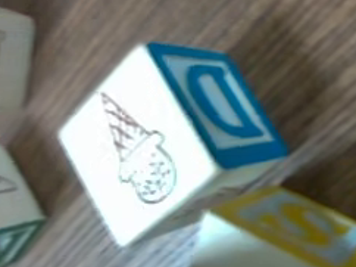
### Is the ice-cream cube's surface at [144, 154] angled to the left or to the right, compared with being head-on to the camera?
Left

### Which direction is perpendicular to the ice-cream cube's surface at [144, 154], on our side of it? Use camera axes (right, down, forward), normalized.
[-0.61, 0.09, -0.79]

